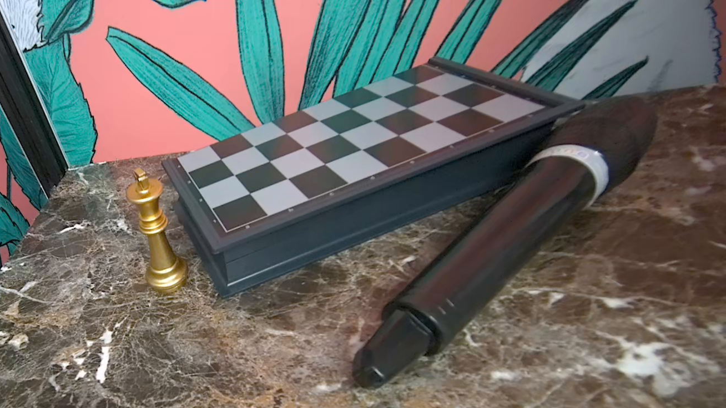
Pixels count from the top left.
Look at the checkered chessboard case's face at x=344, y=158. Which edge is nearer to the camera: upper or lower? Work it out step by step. Normal (right, down, forward): [0.08, -0.83, -0.55]
Result: lower
